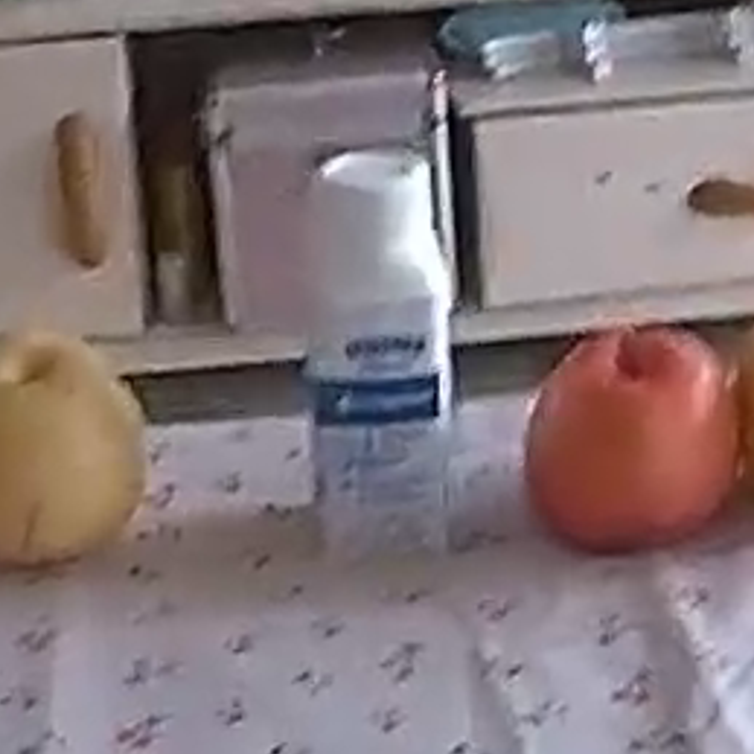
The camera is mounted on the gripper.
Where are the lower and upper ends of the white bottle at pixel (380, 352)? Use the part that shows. (384, 556) and (373, 149)
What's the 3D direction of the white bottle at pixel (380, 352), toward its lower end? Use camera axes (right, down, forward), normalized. [0.03, 0.95, 0.32]
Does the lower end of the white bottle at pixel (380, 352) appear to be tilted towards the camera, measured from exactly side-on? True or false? False.
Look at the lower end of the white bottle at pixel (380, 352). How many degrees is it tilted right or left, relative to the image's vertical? 2° right.
